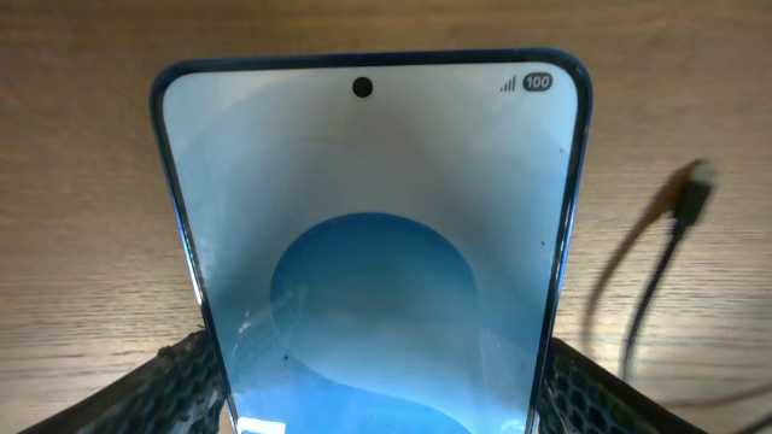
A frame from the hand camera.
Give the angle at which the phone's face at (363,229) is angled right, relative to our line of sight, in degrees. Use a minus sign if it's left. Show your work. Normal (right, down, forward): [-0.05, 0.37, -0.93]
Result: -7
